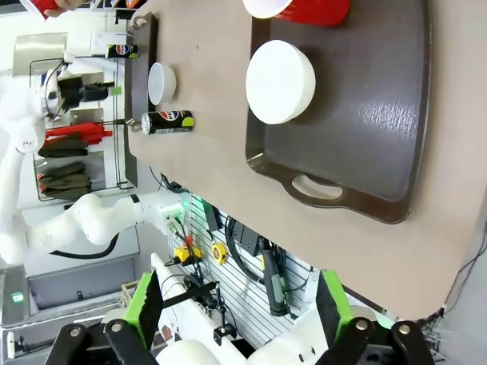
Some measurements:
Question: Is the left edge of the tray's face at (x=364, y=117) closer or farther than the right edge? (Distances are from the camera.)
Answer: farther

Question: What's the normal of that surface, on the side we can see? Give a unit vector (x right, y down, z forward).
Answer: [-0.79, 0.15, -0.60]

